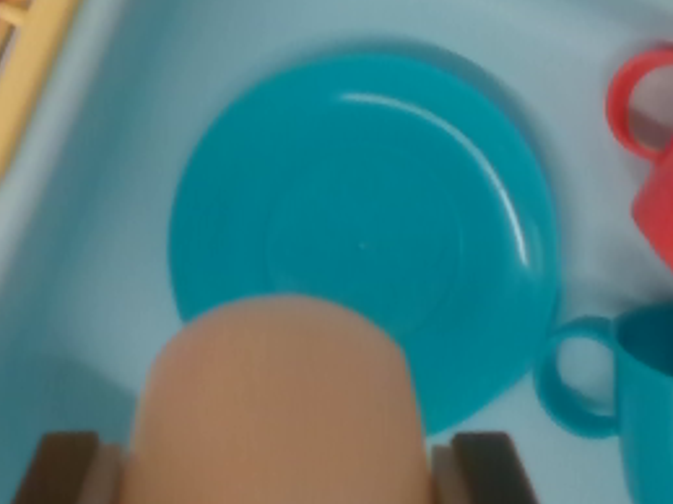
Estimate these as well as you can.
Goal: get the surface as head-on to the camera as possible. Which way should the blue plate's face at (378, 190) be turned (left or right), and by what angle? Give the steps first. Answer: Normal (right, down, forward): [-0.06, 0.17, -0.98]
Result: Turn it 2 deg right.
